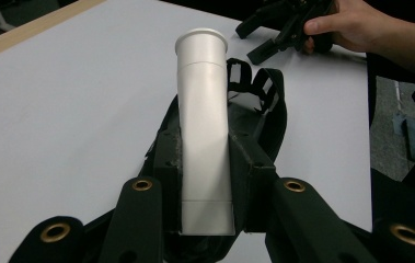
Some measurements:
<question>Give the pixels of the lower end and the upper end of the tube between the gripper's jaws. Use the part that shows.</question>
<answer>(207,235) and (201,27)</answer>
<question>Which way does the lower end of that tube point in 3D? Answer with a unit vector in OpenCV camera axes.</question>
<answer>x=0.03, y=0.94, z=-0.35</answer>
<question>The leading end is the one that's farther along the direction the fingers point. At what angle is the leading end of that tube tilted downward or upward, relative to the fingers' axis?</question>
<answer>upward by 52 degrees</answer>
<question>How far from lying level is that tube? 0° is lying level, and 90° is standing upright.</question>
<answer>21 degrees</answer>
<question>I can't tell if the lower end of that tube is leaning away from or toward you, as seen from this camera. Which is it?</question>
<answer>toward me</answer>
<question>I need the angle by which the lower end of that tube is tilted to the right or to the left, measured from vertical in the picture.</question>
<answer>to the right by 2 degrees</answer>
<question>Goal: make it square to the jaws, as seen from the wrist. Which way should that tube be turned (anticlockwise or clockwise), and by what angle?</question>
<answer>0 degrees</answer>
